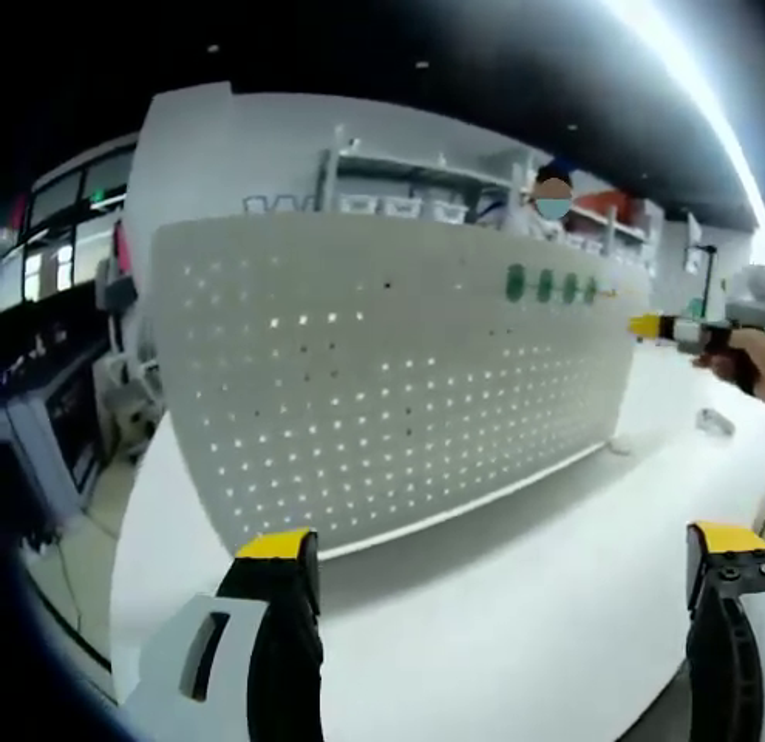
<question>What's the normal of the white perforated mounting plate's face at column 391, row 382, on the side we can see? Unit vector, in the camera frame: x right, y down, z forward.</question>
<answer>[0.35, 0.31, -0.89]</answer>
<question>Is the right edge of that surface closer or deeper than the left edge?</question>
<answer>deeper</answer>
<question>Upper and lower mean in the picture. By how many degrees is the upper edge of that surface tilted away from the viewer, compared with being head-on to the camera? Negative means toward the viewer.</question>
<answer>-21</answer>
